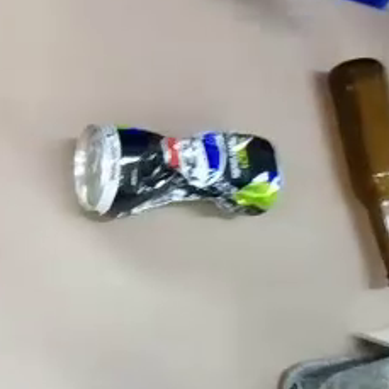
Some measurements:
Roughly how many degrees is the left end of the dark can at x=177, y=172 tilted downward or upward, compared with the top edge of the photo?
0 deg
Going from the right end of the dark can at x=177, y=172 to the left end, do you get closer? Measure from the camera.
yes
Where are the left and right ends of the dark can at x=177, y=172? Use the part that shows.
x=73, y=172 and x=281, y=174
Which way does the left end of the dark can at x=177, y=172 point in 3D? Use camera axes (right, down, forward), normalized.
x=-0.86, y=0.01, z=-0.52
